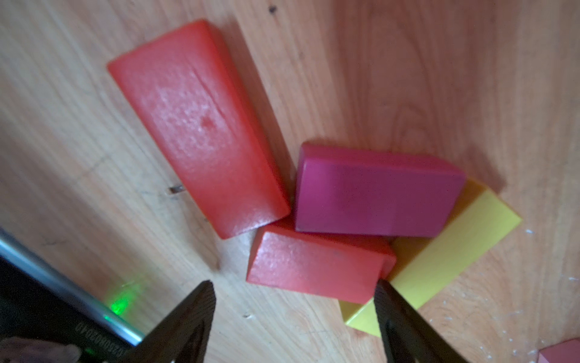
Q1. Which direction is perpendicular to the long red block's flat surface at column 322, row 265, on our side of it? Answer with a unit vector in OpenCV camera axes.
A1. (0.08, 0.41, -0.91)

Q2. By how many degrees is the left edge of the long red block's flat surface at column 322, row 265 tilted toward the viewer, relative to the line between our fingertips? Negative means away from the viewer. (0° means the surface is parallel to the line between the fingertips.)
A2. 5

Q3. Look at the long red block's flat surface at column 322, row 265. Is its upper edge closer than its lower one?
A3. yep

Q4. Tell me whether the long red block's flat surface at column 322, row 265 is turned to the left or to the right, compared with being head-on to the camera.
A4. to the right

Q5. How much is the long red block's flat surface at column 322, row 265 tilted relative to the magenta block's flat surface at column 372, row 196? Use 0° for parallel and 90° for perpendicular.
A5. 4 degrees

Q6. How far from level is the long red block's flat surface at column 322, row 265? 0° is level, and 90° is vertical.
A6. 3 degrees

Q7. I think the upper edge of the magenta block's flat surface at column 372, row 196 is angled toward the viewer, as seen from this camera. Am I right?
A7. yep

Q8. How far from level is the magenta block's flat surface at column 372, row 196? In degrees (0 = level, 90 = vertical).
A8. 0 degrees

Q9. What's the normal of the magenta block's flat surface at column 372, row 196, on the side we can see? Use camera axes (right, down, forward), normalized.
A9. (0.06, 0.46, -0.89)

